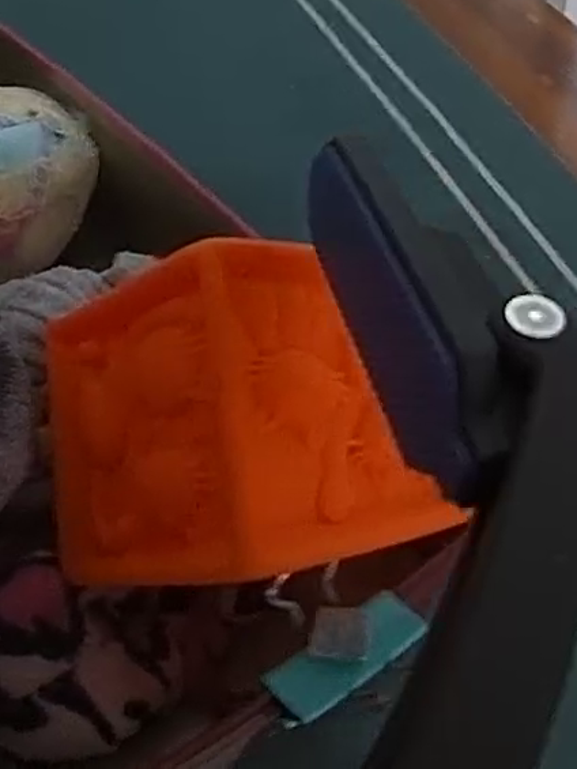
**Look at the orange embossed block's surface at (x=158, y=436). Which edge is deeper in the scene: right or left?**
Left.

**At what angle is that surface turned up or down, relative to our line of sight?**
Down by 1°.

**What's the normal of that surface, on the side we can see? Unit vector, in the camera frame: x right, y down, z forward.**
x=-0.68, y=0.01, z=-0.73

